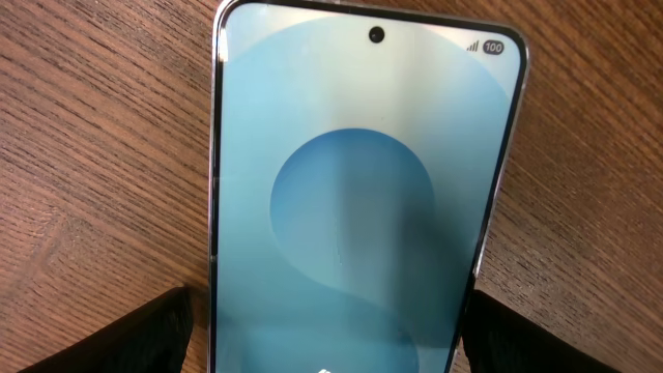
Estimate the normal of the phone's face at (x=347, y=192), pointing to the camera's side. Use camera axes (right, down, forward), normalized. x=0.01, y=0.26, z=-0.97
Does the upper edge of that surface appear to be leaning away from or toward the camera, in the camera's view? toward
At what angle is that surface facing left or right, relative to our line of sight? 3 deg right
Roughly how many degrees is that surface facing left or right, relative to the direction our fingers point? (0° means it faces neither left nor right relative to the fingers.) 1 deg right
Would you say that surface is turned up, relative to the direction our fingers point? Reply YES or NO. YES
